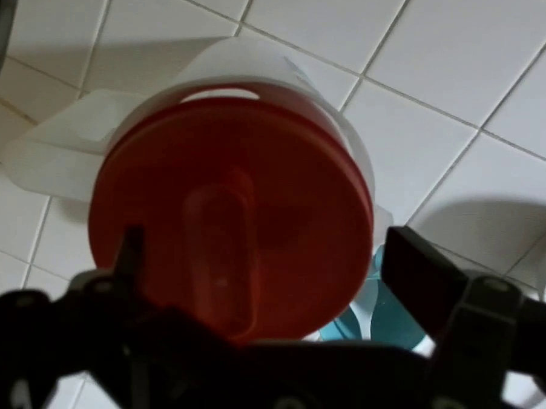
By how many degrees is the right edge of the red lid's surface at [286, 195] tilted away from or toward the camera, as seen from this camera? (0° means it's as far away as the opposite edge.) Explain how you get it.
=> Normal (right, down, forward): x=0.04, y=0.40, z=-0.91
Result: 4° away
